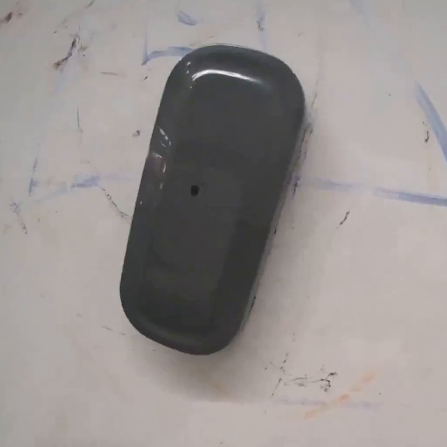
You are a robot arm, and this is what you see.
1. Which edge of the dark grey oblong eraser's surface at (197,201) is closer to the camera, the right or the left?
the right edge
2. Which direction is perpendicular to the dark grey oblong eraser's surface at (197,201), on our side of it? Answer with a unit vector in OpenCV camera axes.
(-0.30, -0.01, -0.95)
